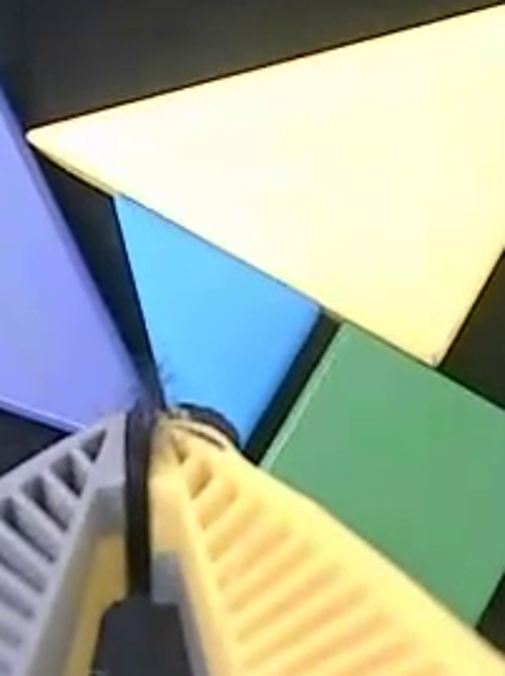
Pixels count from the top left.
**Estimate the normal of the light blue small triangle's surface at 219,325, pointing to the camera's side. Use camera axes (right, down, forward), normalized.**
(-0.02, -0.13, -0.99)

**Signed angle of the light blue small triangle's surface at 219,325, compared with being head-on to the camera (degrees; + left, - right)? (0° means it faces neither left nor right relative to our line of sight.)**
3

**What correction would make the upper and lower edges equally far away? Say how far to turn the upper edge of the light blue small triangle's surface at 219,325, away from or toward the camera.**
Turn it toward the camera by 8 degrees.

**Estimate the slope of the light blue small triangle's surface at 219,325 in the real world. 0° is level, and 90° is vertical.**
3 degrees.

